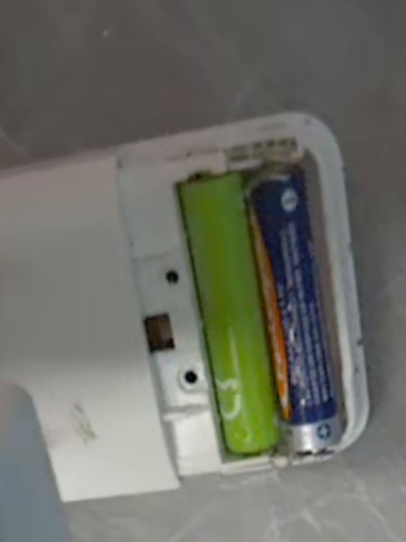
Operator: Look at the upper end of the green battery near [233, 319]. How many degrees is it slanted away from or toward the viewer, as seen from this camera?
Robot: Toward by 7°
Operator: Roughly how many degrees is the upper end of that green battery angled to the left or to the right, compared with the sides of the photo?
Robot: Left by 10°
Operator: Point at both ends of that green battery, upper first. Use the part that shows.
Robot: [207, 175] and [258, 455]
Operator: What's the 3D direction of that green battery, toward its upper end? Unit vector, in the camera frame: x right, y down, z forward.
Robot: [-0.20, -0.98, -0.08]
